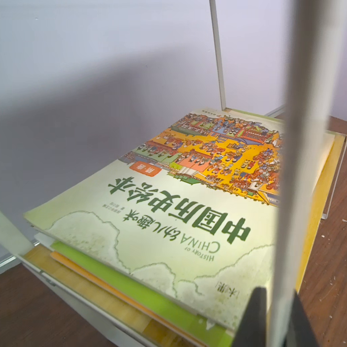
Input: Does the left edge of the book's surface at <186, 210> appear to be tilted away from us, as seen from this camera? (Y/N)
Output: Y
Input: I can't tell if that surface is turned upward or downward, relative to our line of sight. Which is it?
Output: Up
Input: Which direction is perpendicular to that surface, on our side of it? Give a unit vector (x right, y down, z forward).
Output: (-0.24, -0.74, -0.63)
